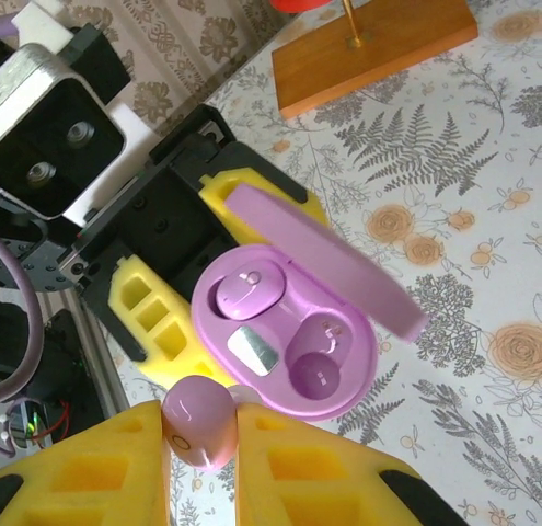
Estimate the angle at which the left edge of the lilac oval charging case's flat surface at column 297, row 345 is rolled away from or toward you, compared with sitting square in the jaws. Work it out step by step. Normal (right, down, forward): [-0.15, -0.24, -0.96]
Line between the fingertips: [0.98, -0.02, 0.18]
Result: Away by 18°
